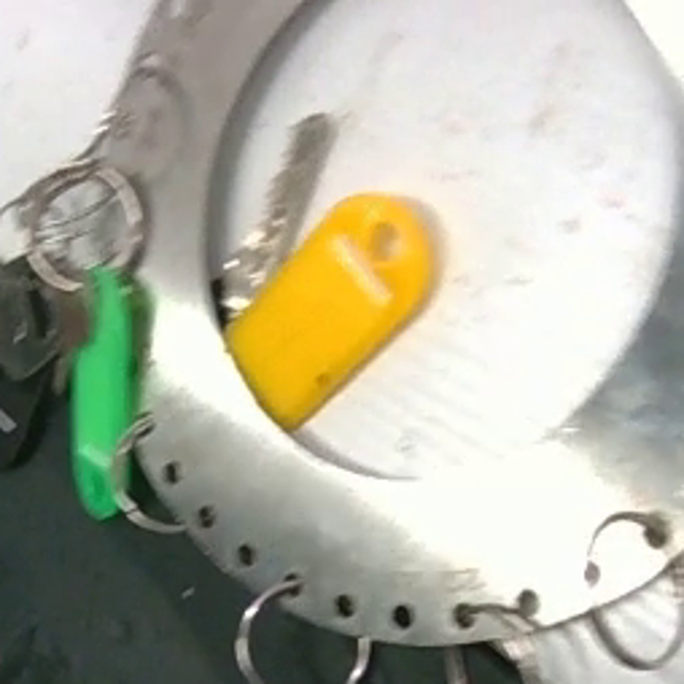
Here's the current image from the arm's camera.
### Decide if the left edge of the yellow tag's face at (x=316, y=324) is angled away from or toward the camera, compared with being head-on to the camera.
away from the camera

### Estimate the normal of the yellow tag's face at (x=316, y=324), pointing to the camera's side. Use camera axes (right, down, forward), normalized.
x=-0.52, y=0.00, z=-0.85

